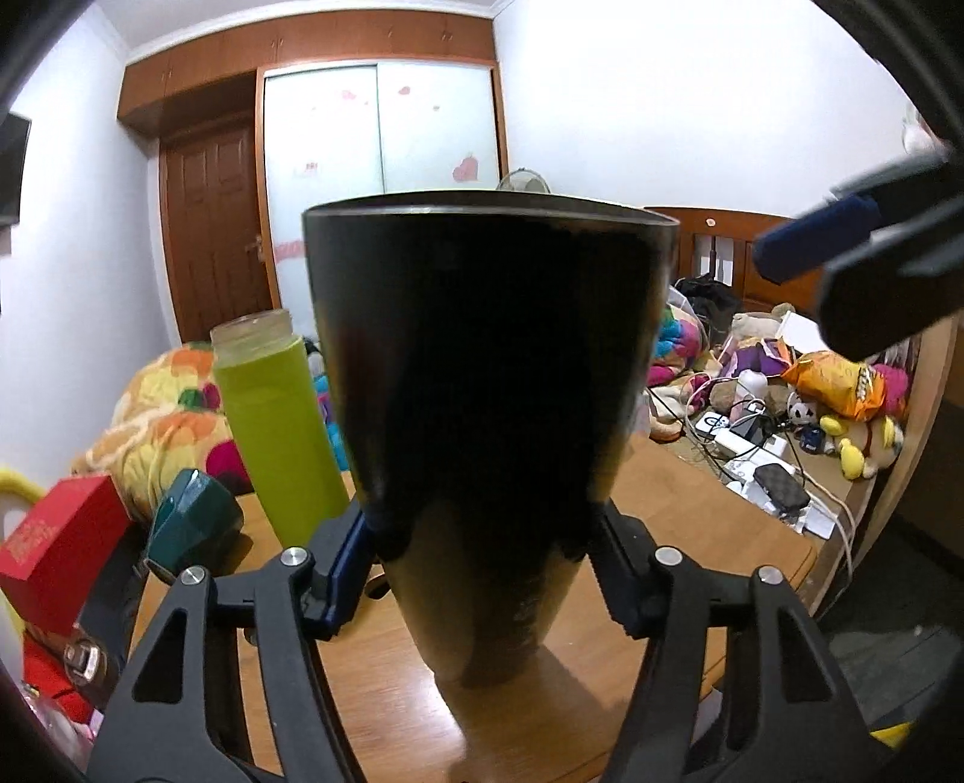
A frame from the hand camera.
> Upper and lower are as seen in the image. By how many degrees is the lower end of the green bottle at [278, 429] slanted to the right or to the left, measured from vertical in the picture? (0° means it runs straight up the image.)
19° right
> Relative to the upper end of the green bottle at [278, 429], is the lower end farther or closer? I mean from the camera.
farther
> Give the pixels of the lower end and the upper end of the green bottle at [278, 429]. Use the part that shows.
[323, 537] and [246, 316]
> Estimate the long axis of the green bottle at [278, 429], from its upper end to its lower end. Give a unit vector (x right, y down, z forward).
(0.12, 0.92, 0.36)
